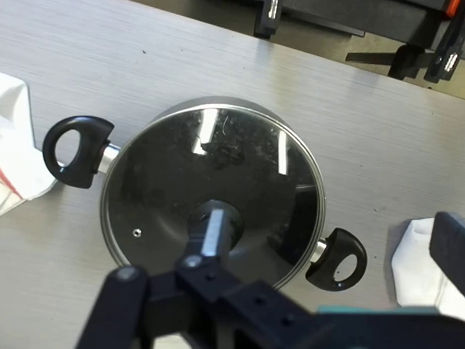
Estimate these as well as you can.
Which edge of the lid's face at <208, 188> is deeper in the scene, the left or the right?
the left edge
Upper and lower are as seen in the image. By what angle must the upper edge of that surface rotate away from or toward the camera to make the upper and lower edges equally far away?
turn it 15 degrees away from the camera
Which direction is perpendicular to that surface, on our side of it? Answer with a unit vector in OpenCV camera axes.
(-0.07, 0.21, -0.97)
